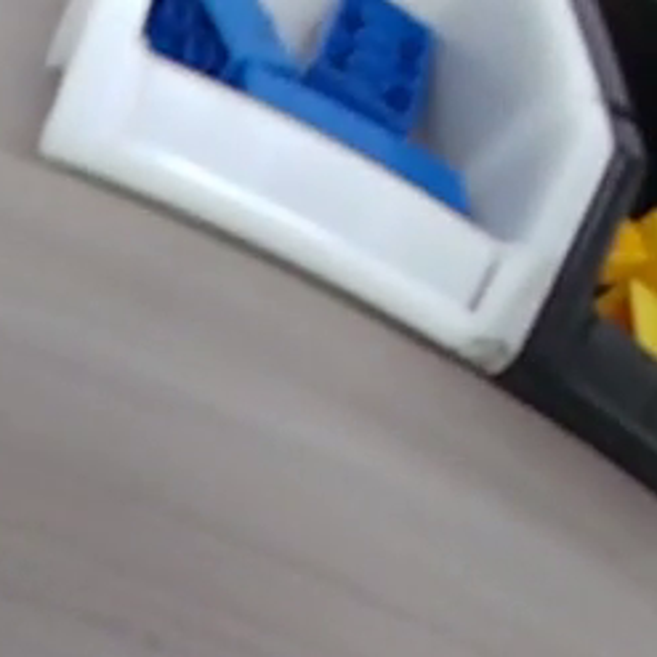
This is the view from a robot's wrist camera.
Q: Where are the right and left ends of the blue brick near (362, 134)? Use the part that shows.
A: (474, 201) and (246, 74)
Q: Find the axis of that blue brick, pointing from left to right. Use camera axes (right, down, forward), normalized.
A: (0.85, 0.40, 0.35)
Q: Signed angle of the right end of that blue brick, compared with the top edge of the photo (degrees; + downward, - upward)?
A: 29
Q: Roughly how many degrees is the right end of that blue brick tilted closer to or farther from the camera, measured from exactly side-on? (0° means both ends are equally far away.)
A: 18 degrees farther
